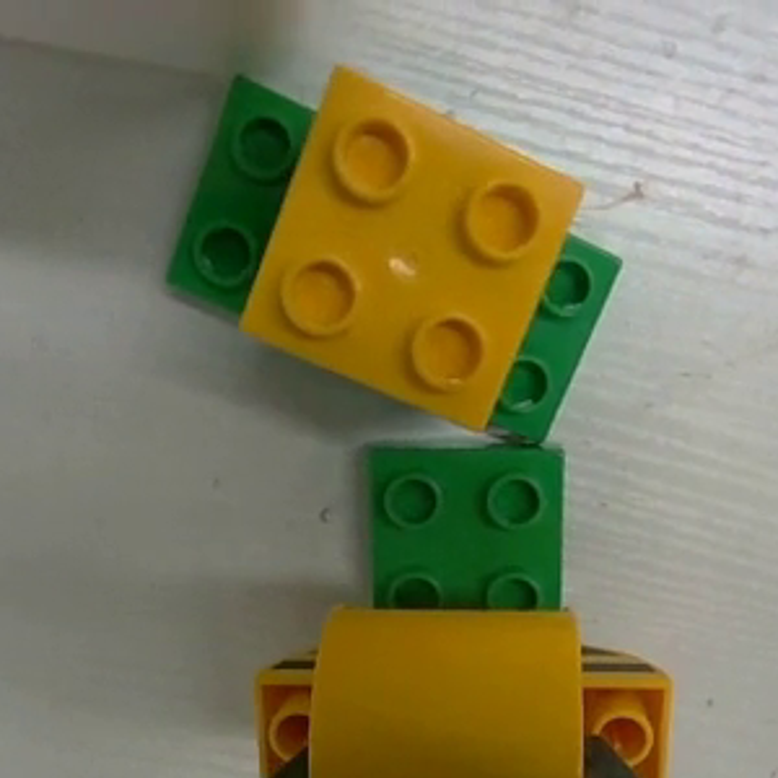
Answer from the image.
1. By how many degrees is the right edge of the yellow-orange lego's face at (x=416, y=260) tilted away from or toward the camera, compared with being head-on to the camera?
1° toward
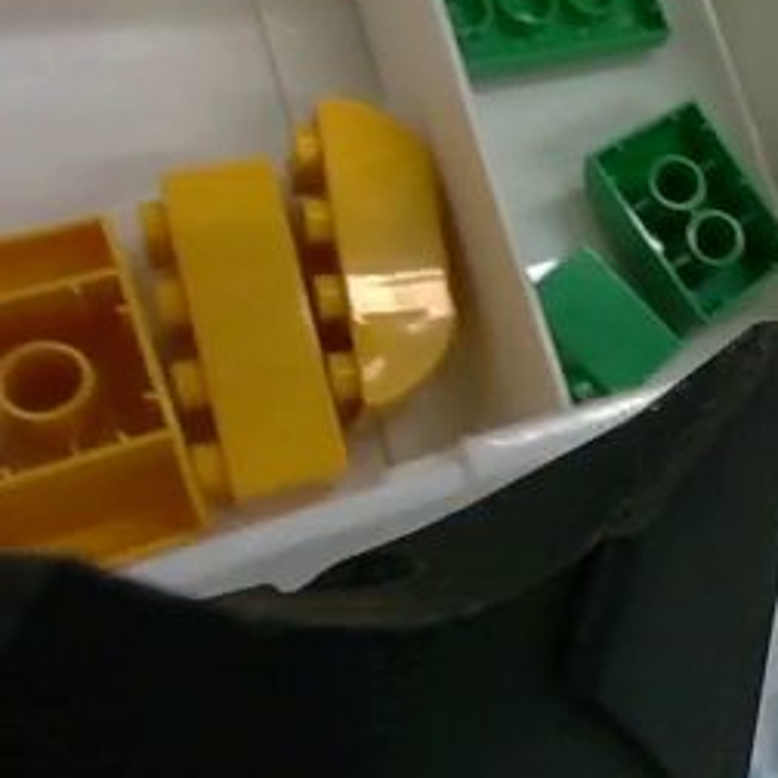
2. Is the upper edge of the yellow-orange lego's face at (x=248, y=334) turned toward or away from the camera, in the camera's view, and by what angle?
15° away
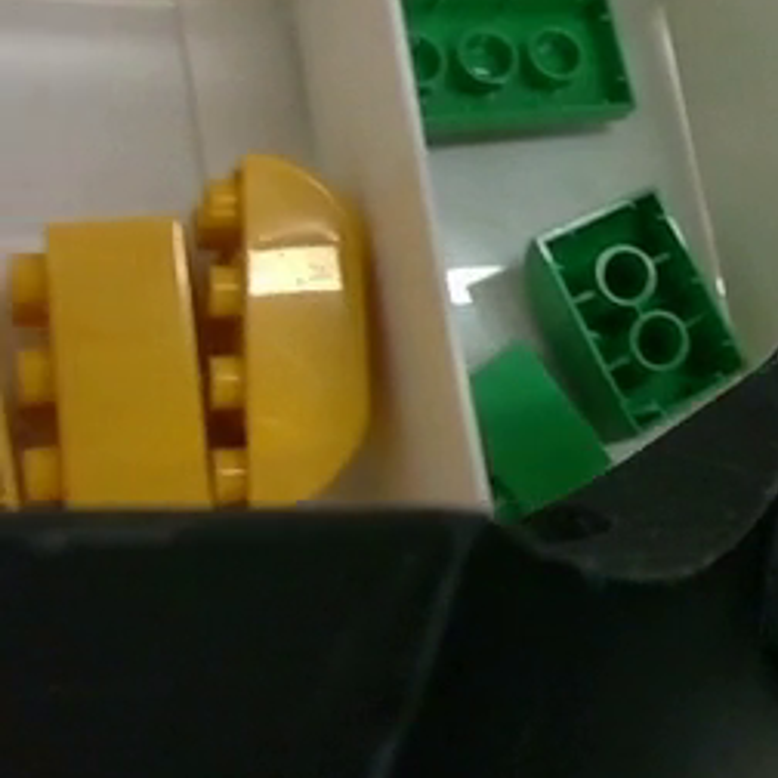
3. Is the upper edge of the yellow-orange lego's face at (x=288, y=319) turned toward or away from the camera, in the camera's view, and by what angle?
12° away
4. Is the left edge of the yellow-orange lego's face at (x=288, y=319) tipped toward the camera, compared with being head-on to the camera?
Yep
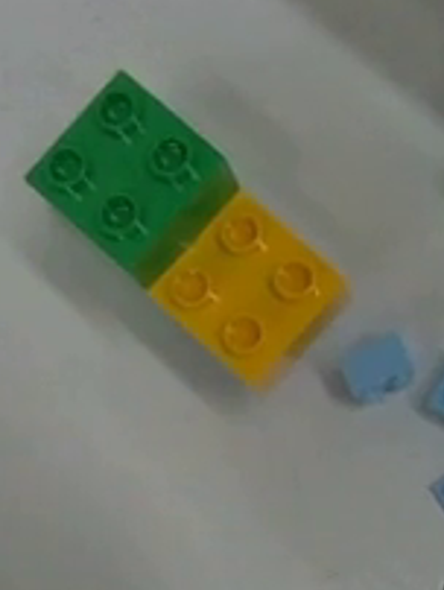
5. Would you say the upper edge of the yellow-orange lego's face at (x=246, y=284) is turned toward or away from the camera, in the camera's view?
Away
